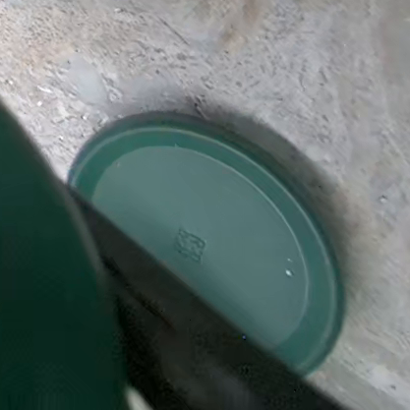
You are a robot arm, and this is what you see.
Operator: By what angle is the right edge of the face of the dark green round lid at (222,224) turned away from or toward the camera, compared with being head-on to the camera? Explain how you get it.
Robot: Normal (right, down, forward): x=-0.05, y=0.21, z=-0.98
Result: 2° toward
